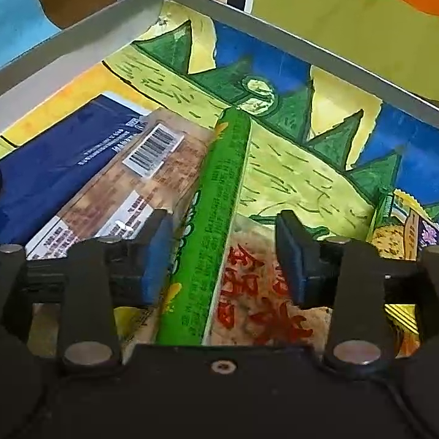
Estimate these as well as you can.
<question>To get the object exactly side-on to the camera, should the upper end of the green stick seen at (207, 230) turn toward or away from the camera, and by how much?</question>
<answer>Turn it toward the camera by 40 degrees</answer>
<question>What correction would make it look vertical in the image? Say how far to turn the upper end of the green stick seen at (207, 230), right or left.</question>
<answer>Turn it left by 15 degrees</answer>
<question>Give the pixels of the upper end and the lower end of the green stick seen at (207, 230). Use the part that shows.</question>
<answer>(238, 110) and (176, 348)</answer>
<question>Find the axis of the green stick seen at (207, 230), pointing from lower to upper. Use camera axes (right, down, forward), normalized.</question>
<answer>x=0.18, y=-0.76, z=0.62</answer>
